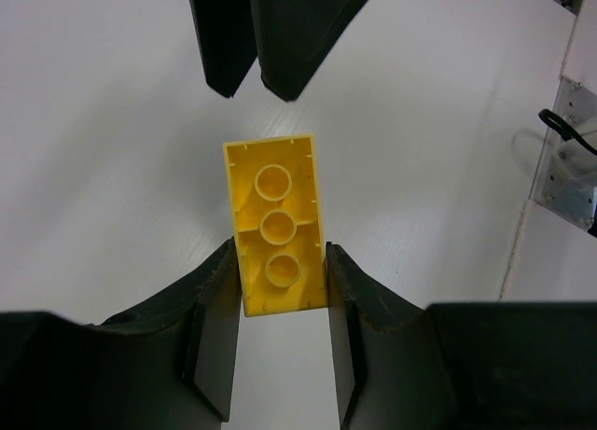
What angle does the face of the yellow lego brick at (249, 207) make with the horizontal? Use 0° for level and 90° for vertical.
18°.
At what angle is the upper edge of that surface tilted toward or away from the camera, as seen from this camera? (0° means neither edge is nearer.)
Toward by 3°.
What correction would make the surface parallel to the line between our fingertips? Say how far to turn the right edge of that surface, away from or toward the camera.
Turn it toward the camera by 5°.
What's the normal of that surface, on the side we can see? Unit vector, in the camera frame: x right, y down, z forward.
(0.08, 0.07, -0.99)
